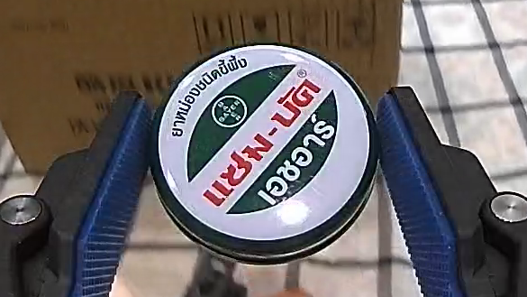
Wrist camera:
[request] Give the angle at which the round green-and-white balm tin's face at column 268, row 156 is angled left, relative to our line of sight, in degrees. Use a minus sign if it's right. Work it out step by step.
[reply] Normal (right, down, forward): [-0.03, -0.33, -0.94]
Result: 2
